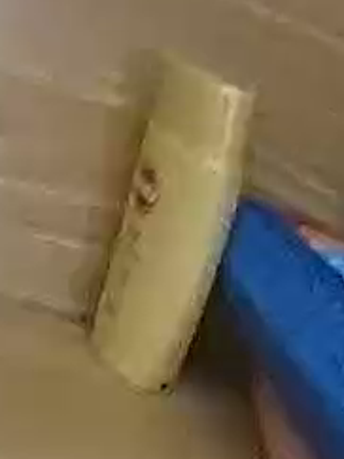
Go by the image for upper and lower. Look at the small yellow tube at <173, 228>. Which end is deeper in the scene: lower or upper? Lower.
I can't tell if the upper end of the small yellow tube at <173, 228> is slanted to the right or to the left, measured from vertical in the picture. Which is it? Right.
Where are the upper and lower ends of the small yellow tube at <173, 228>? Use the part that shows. <214, 72> and <124, 383>
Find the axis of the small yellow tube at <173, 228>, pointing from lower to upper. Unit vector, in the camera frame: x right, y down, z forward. (0.34, -0.91, -0.24)
